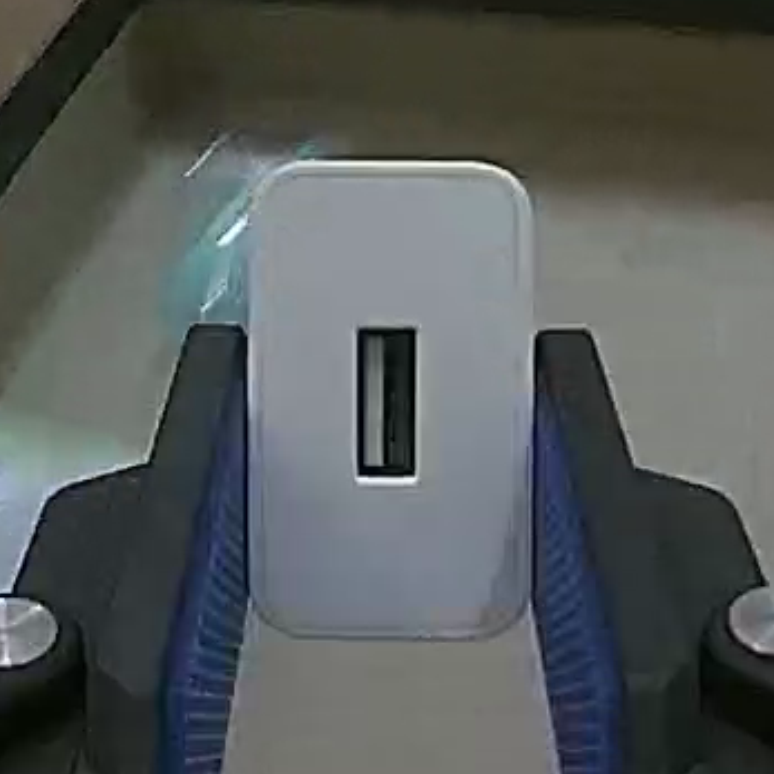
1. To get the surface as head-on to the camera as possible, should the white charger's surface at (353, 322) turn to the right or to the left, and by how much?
Turn it to the right by 4 deg.
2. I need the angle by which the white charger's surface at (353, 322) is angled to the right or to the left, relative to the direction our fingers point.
To the left by 4 deg.
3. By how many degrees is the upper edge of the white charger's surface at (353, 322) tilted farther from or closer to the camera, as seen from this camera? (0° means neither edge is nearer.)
Farther from the camera by 13 deg.
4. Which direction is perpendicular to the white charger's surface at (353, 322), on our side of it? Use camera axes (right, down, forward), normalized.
x=-0.04, y=-0.18, z=-0.98
